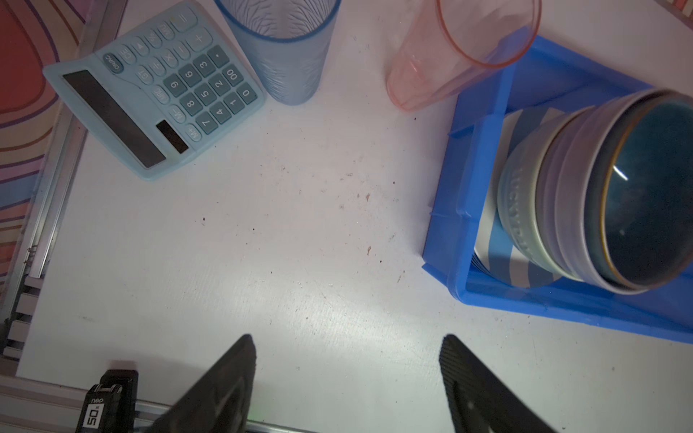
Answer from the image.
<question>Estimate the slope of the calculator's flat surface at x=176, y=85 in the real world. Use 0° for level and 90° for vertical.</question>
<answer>8°</answer>
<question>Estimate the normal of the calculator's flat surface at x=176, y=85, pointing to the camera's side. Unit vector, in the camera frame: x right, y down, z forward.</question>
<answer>[0.28, 0.01, -0.96]</answer>
